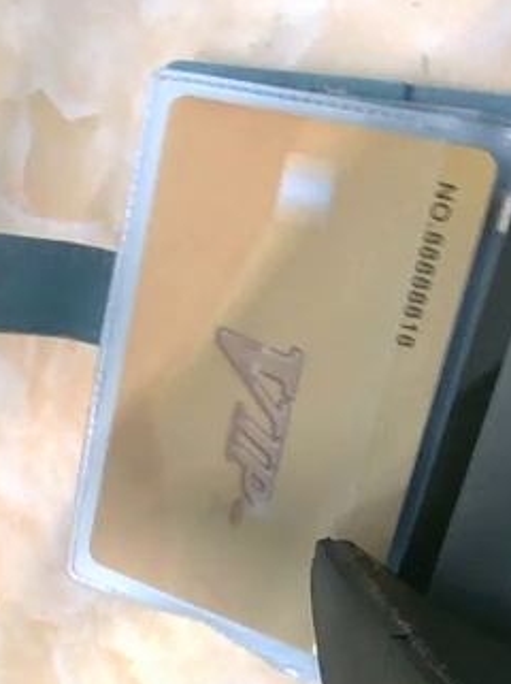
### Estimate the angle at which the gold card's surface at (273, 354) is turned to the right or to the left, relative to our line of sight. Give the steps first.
Normal (right, down, forward): (-0.61, 0.02, -0.79)
Result: left by 37°

